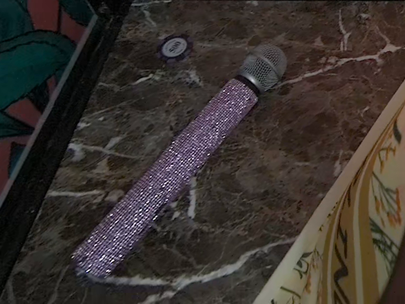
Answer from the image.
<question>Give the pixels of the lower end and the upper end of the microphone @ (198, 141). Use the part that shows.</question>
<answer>(81, 275) and (279, 48)</answer>
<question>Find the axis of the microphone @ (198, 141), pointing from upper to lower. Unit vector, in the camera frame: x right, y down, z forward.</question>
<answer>(-0.63, 0.78, -0.08)</answer>
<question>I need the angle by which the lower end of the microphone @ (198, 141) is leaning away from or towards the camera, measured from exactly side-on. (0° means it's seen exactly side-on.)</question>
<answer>6° towards</answer>
